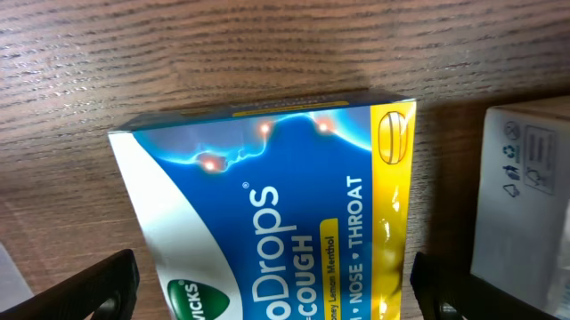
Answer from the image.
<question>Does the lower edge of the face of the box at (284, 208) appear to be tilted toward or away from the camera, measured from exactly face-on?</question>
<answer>away from the camera</answer>
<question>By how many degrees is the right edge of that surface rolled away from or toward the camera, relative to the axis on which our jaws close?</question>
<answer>3° away from the camera</answer>
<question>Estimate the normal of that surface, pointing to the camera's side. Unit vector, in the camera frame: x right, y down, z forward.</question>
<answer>(0.05, 0.33, -0.94)</answer>
